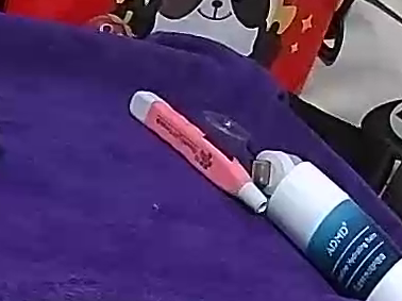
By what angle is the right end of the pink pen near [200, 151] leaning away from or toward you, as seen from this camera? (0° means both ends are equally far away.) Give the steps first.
Ends: right [264, 210]; left [133, 96]
Axis, left to right (right, down, forward): (0.67, 0.56, -0.49)
Result: 30° toward
